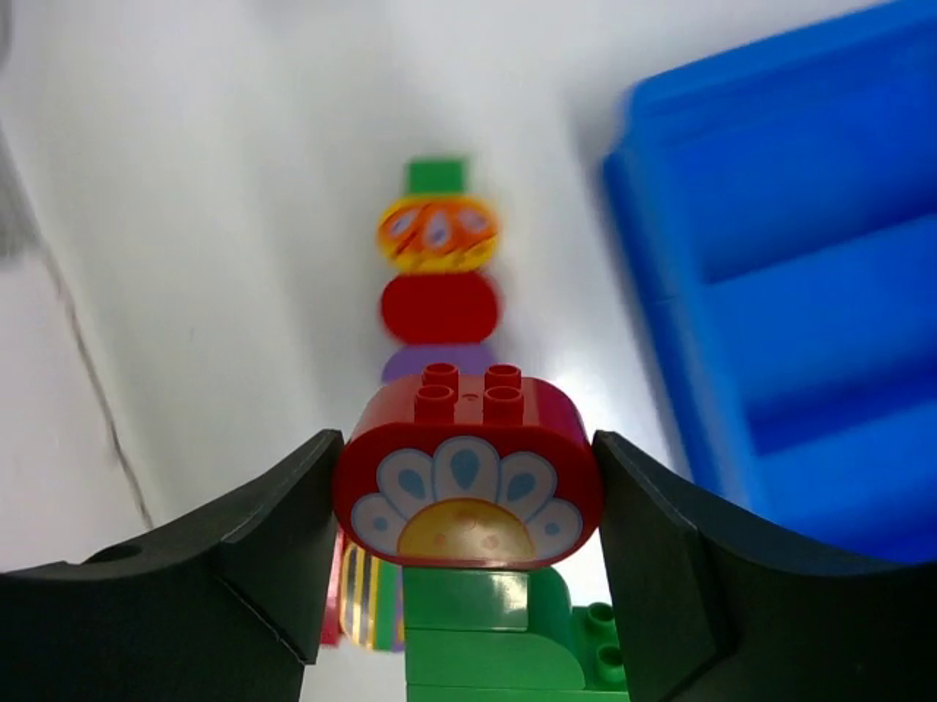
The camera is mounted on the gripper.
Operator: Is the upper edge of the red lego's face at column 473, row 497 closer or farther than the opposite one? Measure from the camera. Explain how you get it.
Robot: Normal (right, down, forward): (-0.05, 0.31, -0.95)
Result: closer
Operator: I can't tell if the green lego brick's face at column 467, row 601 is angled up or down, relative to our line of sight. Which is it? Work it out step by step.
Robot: Normal (right, down, forward): (-0.05, 0.20, -0.98)
Result: down
